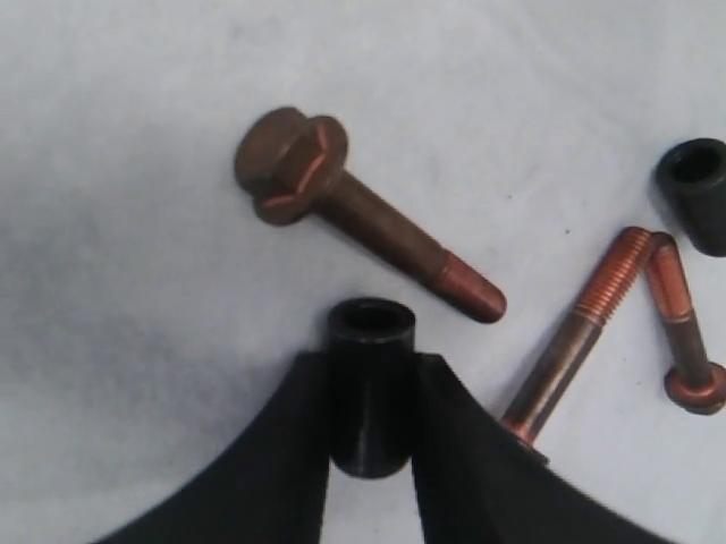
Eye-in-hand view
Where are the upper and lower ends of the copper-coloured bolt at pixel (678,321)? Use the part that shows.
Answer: (657,233) and (701,414)
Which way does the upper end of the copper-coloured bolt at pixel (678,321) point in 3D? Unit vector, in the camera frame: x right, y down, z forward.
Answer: (-0.45, -0.71, -0.54)
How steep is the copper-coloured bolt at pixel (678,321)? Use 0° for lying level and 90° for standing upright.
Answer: 1 degree.
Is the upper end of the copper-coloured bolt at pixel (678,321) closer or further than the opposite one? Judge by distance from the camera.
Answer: Closer.
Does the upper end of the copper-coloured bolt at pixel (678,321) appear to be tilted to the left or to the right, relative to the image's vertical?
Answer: Left.
